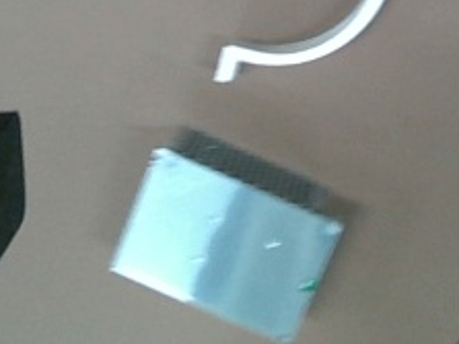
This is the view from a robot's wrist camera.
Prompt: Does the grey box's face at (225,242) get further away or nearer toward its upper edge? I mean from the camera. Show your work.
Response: Normal (right, down, forward): x=-0.20, y=0.49, z=-0.85
Result: nearer

